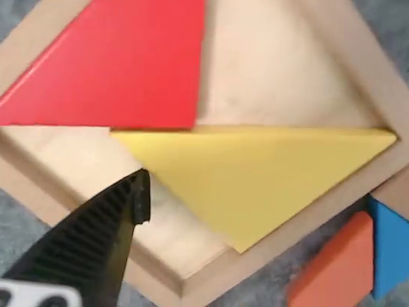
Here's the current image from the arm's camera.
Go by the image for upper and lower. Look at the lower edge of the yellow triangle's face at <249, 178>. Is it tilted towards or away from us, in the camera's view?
away
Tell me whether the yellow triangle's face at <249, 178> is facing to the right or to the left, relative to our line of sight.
right
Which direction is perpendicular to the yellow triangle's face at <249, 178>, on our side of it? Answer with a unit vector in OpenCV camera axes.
[0.10, 0.44, -0.89]
